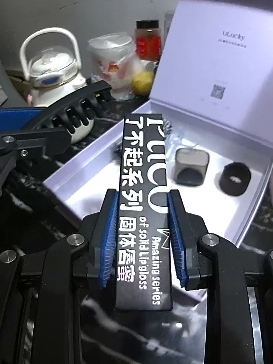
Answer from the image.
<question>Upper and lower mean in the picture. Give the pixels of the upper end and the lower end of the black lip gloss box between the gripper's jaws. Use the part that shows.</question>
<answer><143, 114> and <142, 311></answer>
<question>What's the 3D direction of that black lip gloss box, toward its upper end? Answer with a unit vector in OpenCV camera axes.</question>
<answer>(0.03, -0.86, 0.52)</answer>
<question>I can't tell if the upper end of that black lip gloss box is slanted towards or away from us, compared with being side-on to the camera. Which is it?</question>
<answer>Away.</answer>
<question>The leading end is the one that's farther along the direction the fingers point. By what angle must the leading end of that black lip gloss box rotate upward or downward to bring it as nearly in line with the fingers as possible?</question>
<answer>Turn it down by 32°.</answer>
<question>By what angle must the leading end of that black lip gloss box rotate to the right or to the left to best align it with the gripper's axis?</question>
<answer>0°.</answer>
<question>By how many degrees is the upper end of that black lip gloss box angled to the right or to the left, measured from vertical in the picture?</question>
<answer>Right by 1°.</answer>
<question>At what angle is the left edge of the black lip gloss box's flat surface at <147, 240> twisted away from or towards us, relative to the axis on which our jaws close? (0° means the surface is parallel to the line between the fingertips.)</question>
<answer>Towards by 1°.</answer>
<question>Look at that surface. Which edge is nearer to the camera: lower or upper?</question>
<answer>Lower.</answer>
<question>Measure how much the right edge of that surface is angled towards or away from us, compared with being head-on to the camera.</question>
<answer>Away by 2°.</answer>
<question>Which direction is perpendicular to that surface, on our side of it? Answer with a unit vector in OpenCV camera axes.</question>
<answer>(0.00, -0.52, -0.85)</answer>
